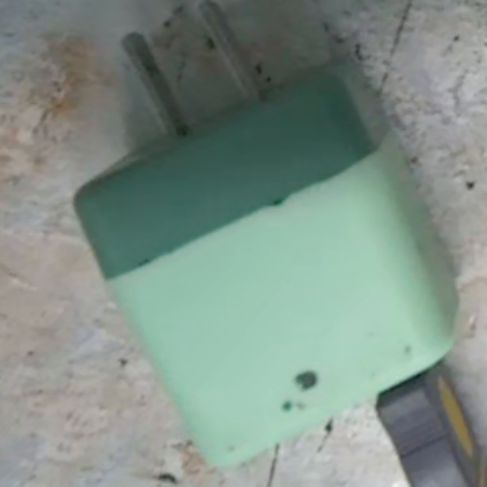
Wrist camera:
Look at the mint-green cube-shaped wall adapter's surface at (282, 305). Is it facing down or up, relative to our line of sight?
Down.
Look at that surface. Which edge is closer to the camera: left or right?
Right.
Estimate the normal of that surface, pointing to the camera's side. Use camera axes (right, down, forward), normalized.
x=-0.18, y=0.29, z=-0.94
